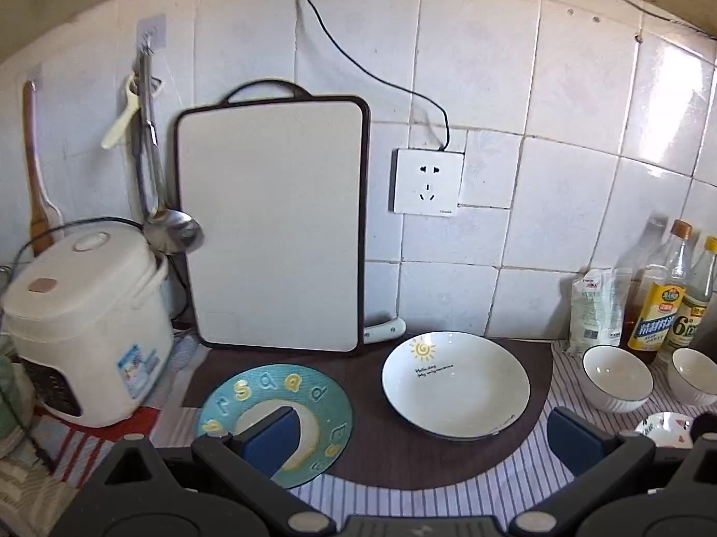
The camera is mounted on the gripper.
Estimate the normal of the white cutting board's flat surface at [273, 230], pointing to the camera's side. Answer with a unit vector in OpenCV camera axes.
x=-0.11, y=0.34, z=-0.94
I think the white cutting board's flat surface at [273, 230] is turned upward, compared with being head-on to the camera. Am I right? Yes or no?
No
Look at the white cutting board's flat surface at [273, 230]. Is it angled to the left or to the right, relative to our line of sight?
Left
